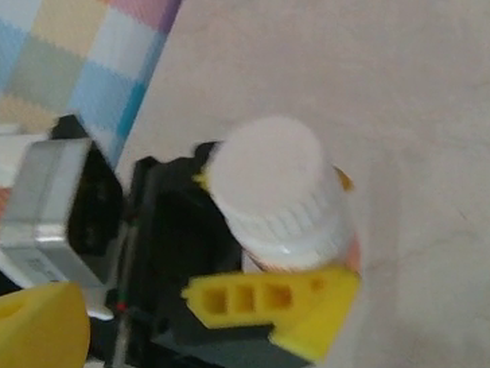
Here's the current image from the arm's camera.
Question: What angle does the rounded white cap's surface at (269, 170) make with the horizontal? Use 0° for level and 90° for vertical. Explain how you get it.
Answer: Normal (right, down, forward): (-0.26, -0.46, -0.85)
Up: (-0.70, -0.25, -0.67)
Result: 30°

